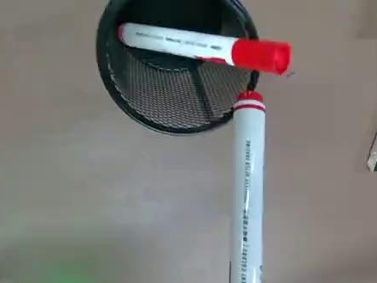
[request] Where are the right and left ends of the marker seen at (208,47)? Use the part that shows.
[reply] (290,61) and (119,32)
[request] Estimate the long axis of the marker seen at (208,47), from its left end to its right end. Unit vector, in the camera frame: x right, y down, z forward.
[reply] [0.68, 0.24, -0.70]
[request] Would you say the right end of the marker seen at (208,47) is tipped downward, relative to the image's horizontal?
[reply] yes
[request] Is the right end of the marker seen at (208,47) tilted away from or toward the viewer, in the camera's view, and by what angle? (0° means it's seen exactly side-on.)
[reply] toward by 47 deg
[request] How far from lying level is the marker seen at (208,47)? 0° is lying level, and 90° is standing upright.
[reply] 52 deg
